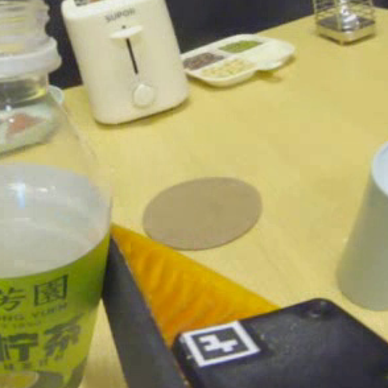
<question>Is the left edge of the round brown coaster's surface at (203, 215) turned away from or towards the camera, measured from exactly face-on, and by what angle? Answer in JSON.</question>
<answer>{"direction": "away", "degrees": 8}</answer>
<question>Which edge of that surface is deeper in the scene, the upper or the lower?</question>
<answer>The upper edge</answer>
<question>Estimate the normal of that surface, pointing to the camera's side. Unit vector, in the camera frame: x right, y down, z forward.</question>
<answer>x=-0.11, y=-0.78, z=-0.62</answer>
